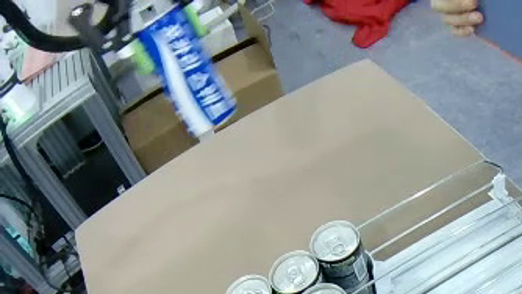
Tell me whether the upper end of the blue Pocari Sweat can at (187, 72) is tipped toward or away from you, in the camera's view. toward me
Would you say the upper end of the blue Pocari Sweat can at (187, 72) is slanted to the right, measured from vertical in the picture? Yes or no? no
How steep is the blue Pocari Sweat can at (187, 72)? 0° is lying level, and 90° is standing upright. 72 deg
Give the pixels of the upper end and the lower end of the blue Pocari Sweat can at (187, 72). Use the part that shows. (158, 17) and (218, 126)
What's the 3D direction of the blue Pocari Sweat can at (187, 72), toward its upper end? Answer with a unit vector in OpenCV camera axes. [-0.47, -0.82, -0.32]
